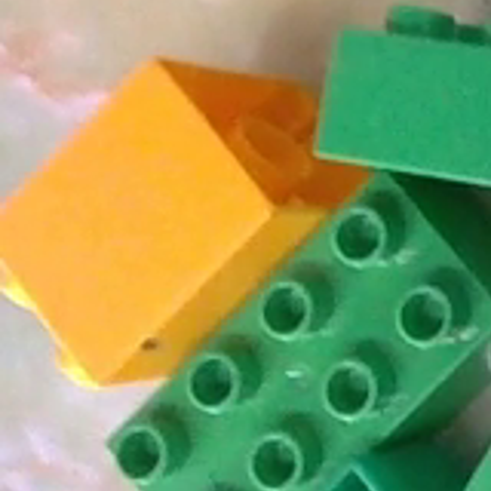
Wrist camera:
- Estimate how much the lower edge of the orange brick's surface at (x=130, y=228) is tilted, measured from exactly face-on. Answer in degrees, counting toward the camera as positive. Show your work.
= Normal (right, down, forward): x=-0.64, y=-0.02, z=-0.76
Result: 3
